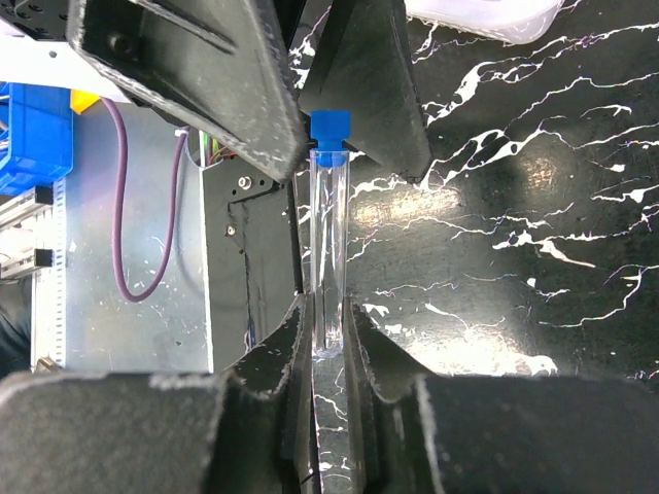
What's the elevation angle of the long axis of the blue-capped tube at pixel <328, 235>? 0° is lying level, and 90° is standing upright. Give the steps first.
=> Ends: upper <330, 110>; lower <327, 357>
Axis, lower to upper (right, down, forward): x=0.02, y=-0.93, z=-0.36
Up: x=-0.54, y=-0.08, z=-0.84
Result: 22 degrees
